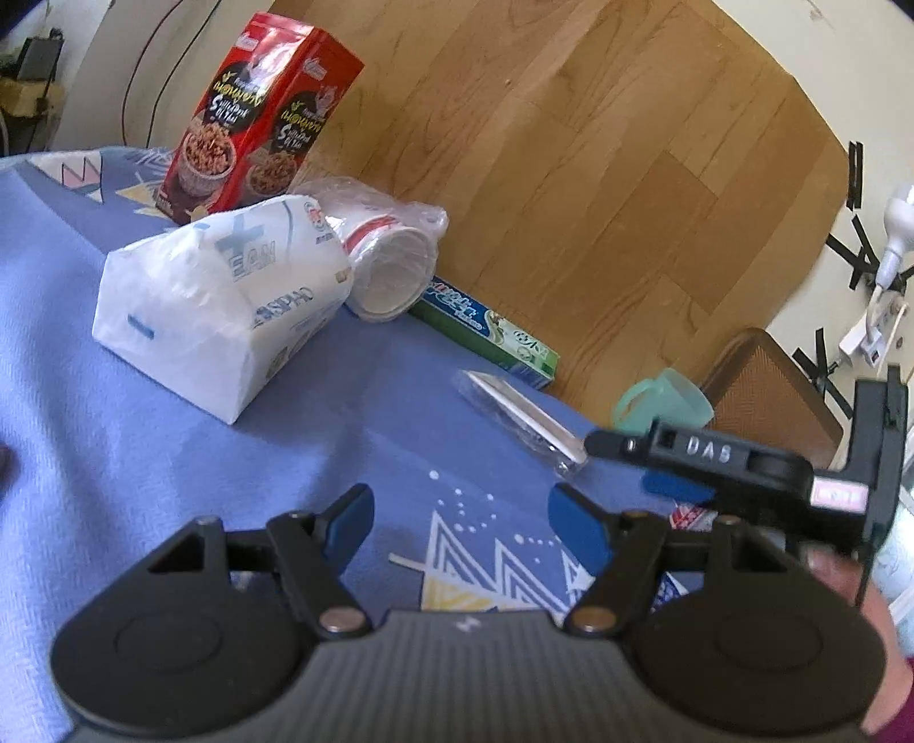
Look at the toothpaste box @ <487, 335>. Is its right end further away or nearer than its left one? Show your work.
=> Ends: right <554, 378>; left <419, 292>
Axis, left to right (right, down, forward): [0.84, 0.51, 0.18]
Result: further away
